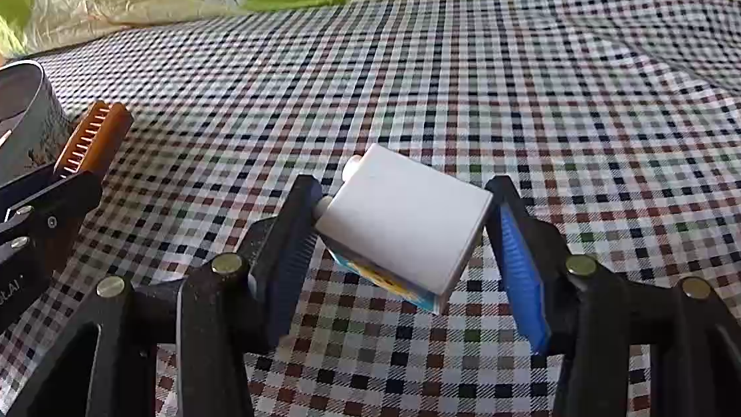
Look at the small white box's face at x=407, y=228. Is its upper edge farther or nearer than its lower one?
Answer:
Farther
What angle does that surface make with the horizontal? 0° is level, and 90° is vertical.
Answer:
17°
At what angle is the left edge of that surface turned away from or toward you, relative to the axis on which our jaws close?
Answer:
Away from me by 4°
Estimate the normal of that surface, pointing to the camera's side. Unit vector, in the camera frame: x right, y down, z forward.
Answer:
[-0.14, -0.39, -0.91]
